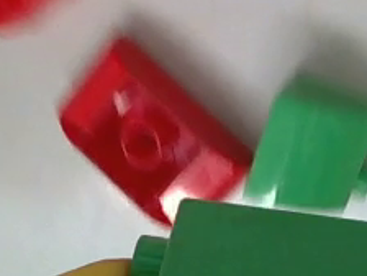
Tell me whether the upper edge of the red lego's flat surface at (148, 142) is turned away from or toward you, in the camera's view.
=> toward me
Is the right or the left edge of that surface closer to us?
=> the right edge
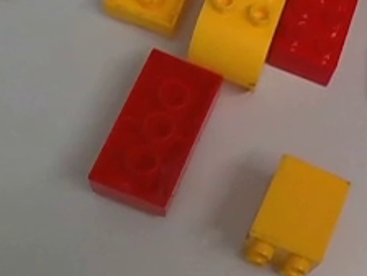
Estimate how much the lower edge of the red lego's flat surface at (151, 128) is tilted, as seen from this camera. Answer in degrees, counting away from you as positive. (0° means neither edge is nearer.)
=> -18
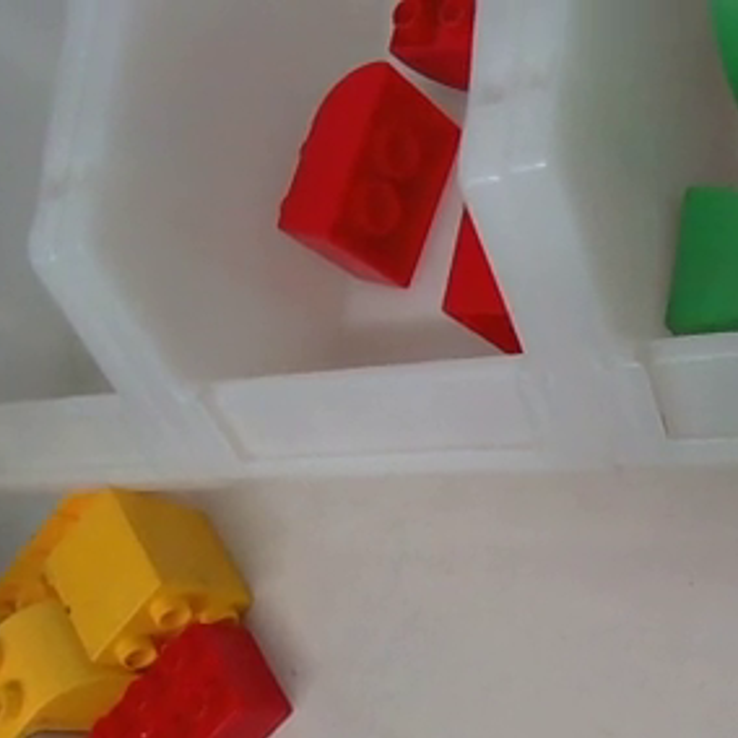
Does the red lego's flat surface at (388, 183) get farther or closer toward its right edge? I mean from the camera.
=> farther
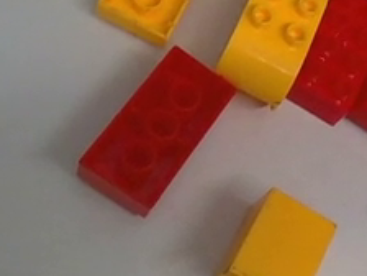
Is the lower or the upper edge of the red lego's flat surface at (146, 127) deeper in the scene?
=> the upper edge
